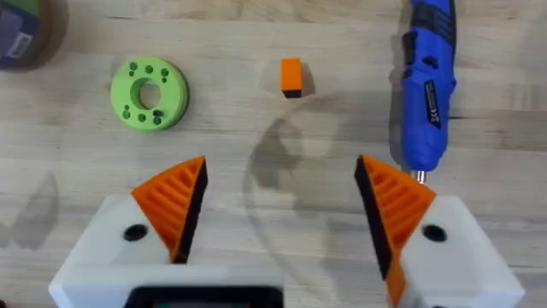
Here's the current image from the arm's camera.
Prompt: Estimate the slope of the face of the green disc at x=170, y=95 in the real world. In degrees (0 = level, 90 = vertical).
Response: 0 degrees.

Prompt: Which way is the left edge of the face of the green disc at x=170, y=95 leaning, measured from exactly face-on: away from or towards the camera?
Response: Away.

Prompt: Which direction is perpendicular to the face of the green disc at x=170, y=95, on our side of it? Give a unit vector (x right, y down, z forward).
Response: (-0.09, 0.10, -0.99)

